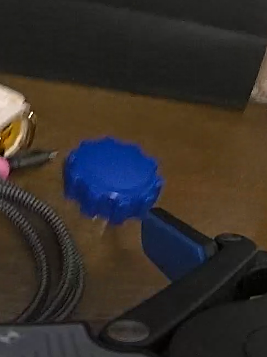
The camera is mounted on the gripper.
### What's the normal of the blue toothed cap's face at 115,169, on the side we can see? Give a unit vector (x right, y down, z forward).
x=0.27, y=-0.70, z=-0.66

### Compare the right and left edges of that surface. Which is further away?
right

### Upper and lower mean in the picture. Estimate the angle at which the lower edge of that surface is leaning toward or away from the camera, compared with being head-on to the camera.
toward by 48°

